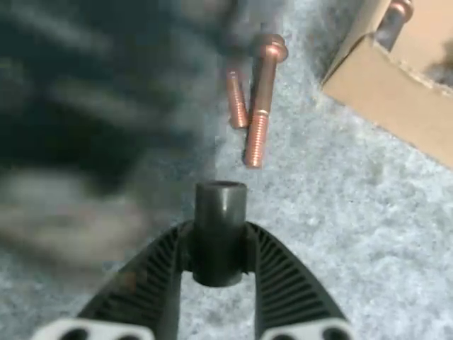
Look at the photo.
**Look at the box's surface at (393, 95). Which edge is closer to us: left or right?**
right

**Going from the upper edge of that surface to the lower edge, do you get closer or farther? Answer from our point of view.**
farther

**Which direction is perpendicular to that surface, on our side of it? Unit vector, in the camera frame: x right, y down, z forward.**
(-0.51, 0.83, -0.23)

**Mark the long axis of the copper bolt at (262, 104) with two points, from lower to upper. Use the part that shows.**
(252, 167) and (274, 34)

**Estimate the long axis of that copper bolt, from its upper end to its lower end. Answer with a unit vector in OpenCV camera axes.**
(-0.18, 0.96, -0.21)

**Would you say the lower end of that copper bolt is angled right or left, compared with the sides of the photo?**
left

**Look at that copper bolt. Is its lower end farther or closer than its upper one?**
closer

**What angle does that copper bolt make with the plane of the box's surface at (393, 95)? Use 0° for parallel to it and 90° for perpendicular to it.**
69 degrees

